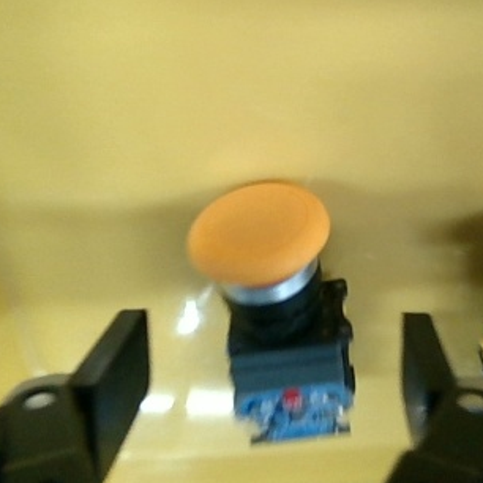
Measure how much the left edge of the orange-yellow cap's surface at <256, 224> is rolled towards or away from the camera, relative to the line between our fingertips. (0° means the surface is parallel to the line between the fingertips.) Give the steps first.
Normal (right, down, forward): x=-0.19, y=-0.65, z=-0.74
Line between the fingertips: x=0.99, y=0.00, z=-0.12
Result: away by 6°
